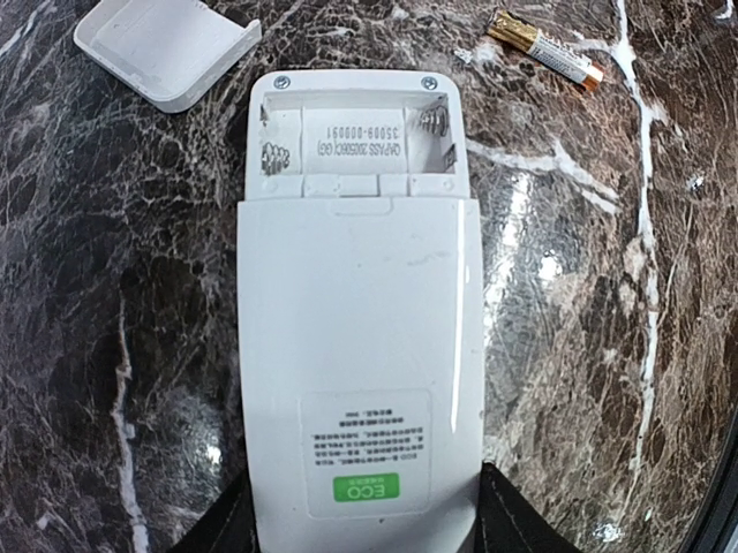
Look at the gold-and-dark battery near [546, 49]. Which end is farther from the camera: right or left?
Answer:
Right
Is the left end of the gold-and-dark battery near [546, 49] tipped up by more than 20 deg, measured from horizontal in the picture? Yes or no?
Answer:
Yes
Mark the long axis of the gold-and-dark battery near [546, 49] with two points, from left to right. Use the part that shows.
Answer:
[490, 19] and [600, 83]
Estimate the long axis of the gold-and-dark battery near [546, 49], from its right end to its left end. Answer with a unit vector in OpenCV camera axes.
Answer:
x=-0.92, y=-0.36, z=-0.11
